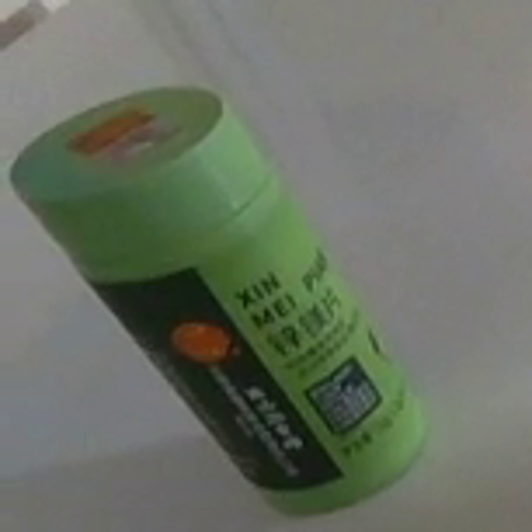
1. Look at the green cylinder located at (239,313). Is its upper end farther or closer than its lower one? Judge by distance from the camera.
closer
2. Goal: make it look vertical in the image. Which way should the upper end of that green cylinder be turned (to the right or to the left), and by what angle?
turn it 34 deg right
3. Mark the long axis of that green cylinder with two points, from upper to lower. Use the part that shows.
(101,106) and (362,498)
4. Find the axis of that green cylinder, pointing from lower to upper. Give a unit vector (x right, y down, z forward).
[-0.42, -0.80, -0.43]
